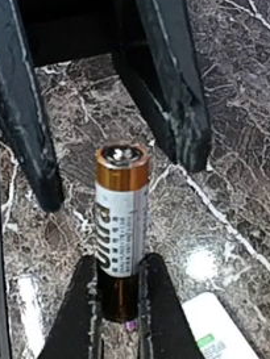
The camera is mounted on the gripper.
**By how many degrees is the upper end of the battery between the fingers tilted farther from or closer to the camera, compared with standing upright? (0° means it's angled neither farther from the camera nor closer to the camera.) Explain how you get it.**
Ends: upper (123, 145); lower (117, 321)
Axis, lower to upper (right, down, forward): x=0.04, y=-0.89, z=-0.45
Up: x=-0.14, y=-0.59, z=-0.79
Result: Farther from the camera by 23°.

